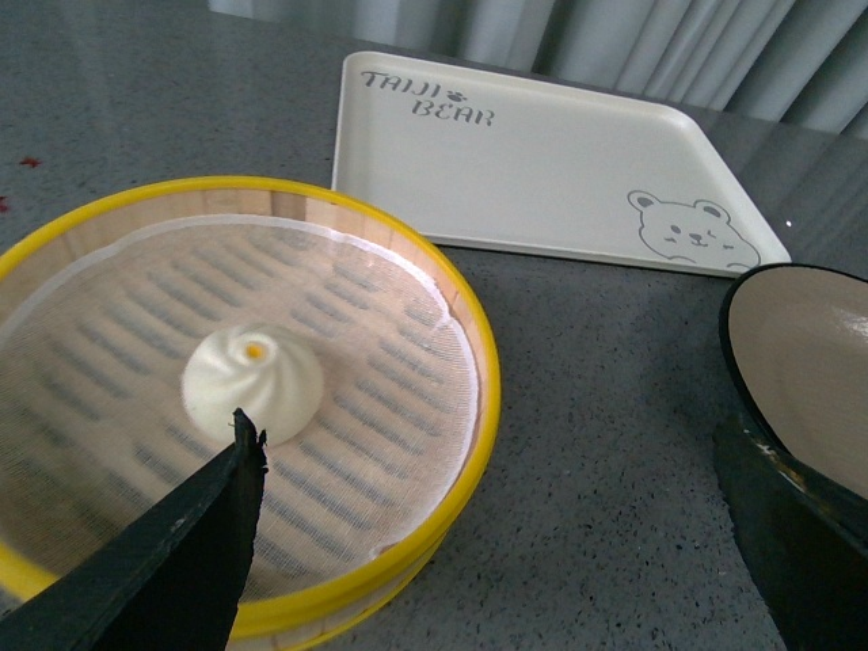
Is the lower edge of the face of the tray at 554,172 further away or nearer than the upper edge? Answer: Nearer
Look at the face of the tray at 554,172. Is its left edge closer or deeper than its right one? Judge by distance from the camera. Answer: Closer
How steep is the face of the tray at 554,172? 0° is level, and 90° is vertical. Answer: 1 degree
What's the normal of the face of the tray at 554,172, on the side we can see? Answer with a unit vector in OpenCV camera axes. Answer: (0.21, -0.67, -0.71)
